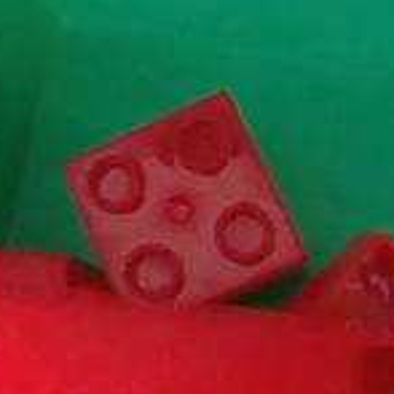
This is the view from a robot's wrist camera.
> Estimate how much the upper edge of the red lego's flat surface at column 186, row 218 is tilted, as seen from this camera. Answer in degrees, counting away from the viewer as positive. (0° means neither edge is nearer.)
8
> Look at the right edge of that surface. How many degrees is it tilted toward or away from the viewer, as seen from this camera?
5° toward the viewer.
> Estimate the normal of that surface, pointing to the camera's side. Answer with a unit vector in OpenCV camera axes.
[-0.08, -0.16, -0.98]
